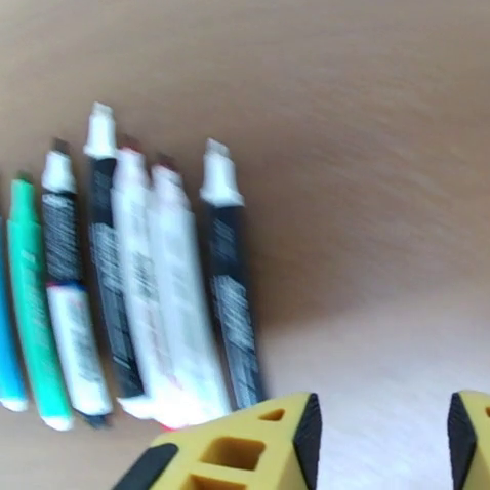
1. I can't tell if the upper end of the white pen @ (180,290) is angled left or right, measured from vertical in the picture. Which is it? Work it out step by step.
Ends: upper (163,156); lower (212,421)
Result: Left.
